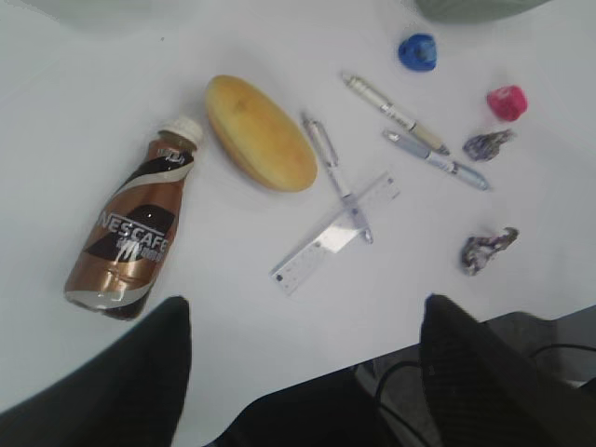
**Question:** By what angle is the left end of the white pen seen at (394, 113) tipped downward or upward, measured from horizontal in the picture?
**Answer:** Upward by 37 degrees

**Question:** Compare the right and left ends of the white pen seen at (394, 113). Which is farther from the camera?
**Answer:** The right end

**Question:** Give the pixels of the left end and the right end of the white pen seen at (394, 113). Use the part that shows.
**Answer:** (341, 73) and (448, 153)

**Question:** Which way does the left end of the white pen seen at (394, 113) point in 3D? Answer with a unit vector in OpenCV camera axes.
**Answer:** (-0.82, -0.52, -0.26)

